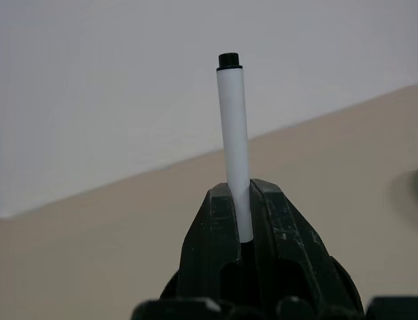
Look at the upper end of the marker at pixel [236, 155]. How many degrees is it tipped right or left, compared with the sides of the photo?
6° left
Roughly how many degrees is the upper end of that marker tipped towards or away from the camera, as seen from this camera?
8° towards
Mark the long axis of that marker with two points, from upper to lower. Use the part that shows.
[228, 68] and [244, 242]
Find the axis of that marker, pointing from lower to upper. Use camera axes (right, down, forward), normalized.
x=-0.11, y=-0.99, z=-0.13
